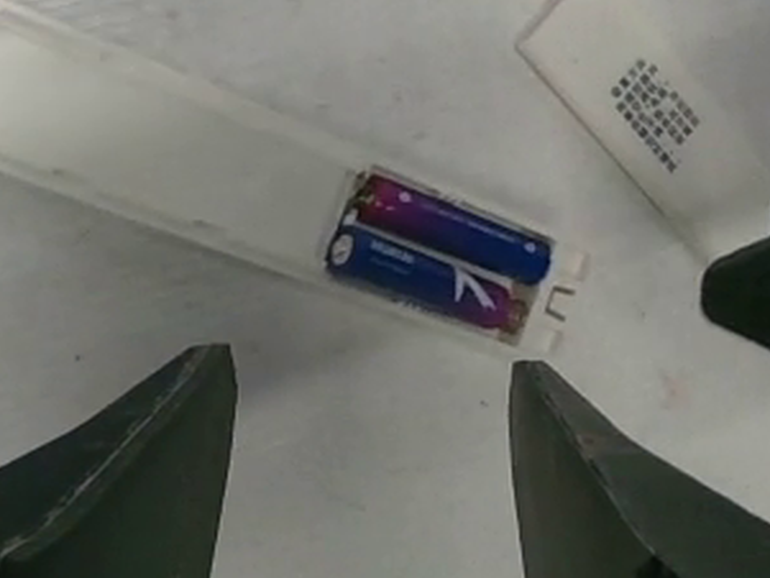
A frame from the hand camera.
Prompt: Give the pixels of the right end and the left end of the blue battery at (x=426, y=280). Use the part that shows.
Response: (x=524, y=317) and (x=329, y=244)

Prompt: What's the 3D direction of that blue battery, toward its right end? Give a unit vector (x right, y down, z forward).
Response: (0.83, 0.30, 0.48)

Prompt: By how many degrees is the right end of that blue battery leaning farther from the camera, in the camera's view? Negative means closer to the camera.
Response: 31

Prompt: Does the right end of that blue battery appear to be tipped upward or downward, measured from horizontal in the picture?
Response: Down

